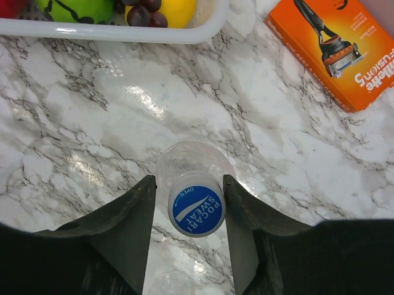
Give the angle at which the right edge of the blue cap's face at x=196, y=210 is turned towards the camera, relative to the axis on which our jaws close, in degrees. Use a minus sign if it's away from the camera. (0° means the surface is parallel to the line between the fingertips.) -3
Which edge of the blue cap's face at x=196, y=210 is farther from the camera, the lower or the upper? Lower.
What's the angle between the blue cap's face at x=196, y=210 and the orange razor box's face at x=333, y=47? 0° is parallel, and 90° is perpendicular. 2 deg.
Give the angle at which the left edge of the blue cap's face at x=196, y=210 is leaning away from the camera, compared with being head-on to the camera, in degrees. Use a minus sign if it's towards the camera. -2
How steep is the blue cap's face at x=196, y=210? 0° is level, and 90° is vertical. 2 deg.
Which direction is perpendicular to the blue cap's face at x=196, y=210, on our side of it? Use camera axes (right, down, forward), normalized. [0.04, 0.07, -1.00]
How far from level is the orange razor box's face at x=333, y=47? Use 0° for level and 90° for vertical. 3 deg.
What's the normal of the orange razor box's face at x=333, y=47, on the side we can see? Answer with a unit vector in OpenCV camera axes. [0.00, 0.08, -1.00]
